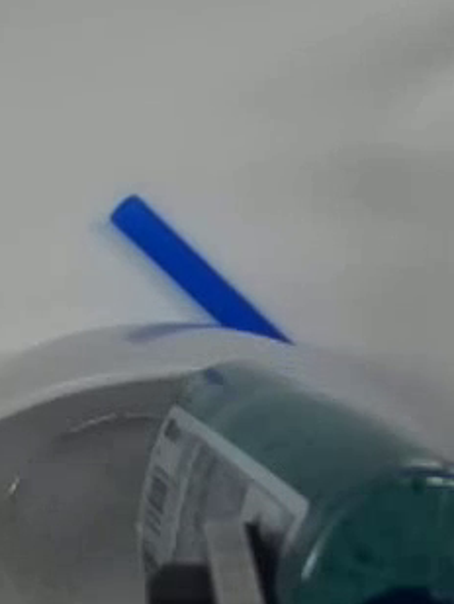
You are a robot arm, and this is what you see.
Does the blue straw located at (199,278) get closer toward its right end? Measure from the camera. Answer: Nope.
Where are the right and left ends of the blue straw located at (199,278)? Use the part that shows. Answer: (280,349) and (117,206)
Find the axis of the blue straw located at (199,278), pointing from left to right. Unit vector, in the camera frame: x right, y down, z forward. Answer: x=0.69, y=0.61, z=0.38
